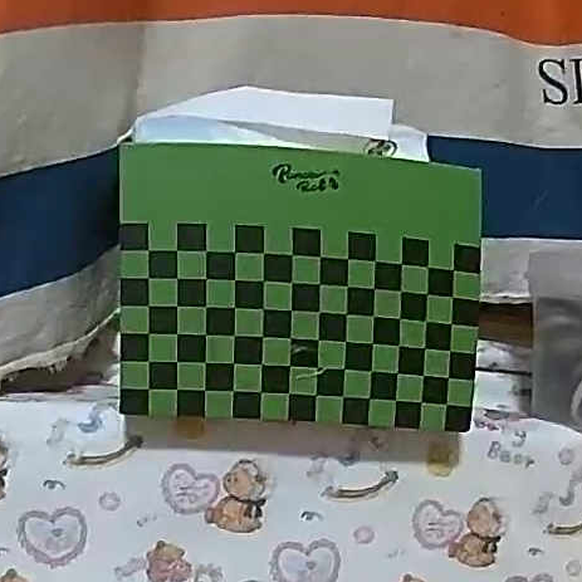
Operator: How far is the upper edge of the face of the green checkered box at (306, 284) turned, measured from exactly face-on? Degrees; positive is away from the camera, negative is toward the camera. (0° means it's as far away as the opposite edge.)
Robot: 1
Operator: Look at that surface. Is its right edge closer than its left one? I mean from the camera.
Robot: No
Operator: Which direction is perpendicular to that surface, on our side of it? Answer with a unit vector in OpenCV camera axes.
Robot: [0.13, 0.00, -0.99]
